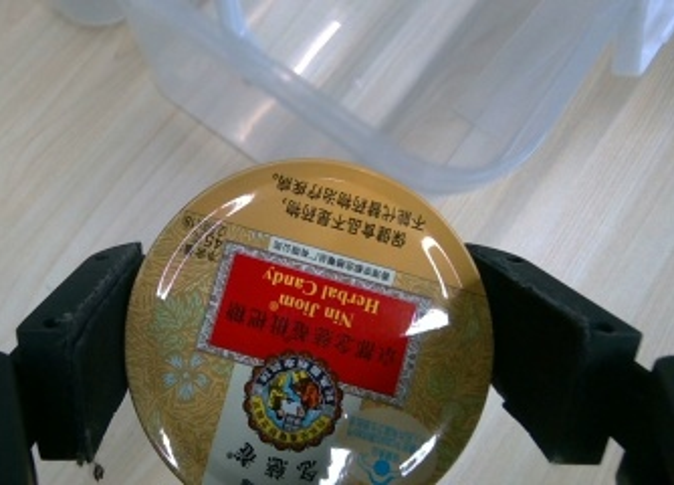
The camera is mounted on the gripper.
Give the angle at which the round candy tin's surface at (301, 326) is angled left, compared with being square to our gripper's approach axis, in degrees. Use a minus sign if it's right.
0
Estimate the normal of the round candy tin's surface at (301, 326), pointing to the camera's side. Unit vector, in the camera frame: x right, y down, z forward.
x=0.16, y=-0.09, z=-0.98
